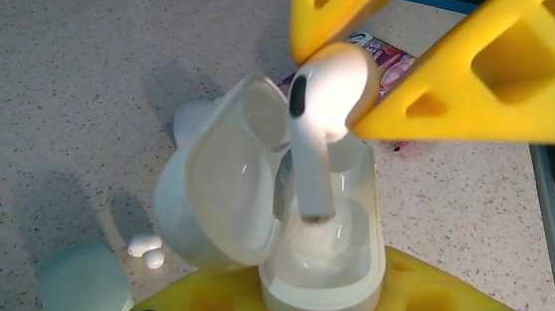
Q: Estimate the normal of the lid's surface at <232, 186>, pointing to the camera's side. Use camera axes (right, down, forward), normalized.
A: [0.78, -0.49, -0.40]
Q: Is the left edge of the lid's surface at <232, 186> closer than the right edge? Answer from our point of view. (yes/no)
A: Yes.
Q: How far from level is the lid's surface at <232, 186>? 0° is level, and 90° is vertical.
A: 49°.
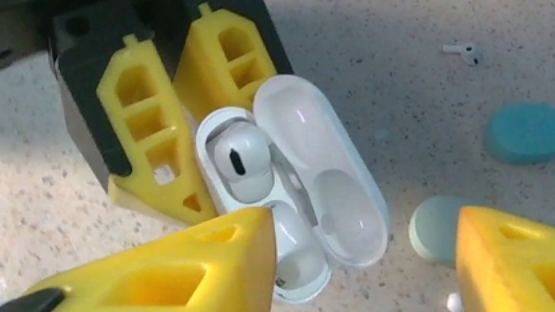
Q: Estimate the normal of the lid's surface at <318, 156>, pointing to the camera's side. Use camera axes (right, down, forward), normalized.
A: [-0.25, 0.08, -0.97]
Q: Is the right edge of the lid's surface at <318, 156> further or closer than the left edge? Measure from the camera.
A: Closer.
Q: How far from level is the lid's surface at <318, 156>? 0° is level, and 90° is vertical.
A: 31°.
